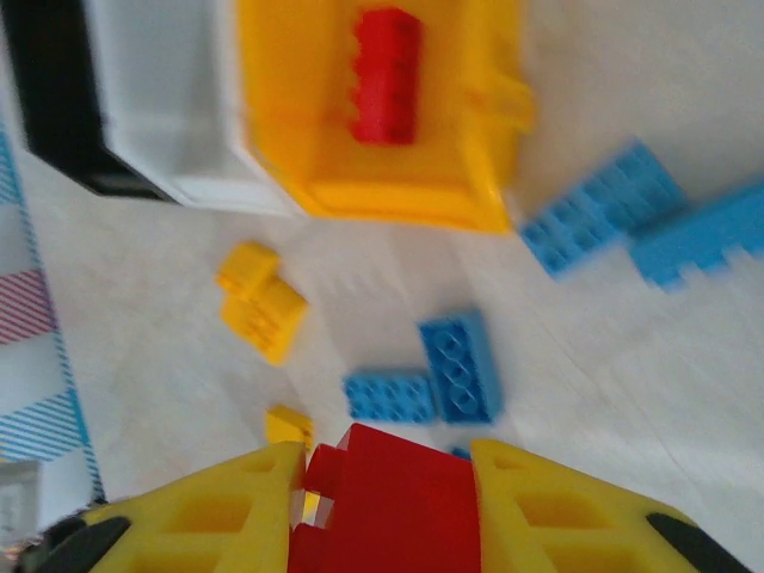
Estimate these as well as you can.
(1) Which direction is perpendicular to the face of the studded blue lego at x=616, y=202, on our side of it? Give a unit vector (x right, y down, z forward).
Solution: x=-0.51, y=0.19, z=-0.84
